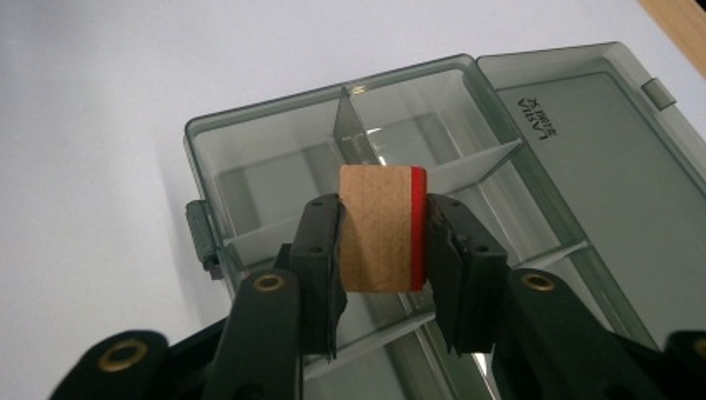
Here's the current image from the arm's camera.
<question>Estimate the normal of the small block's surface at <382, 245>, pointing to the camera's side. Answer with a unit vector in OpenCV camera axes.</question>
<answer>x=0.01, y=0.06, z=-1.00</answer>
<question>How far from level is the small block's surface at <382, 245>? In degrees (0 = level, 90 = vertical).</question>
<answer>27°</answer>
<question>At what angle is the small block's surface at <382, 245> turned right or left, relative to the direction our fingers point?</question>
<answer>0°</answer>
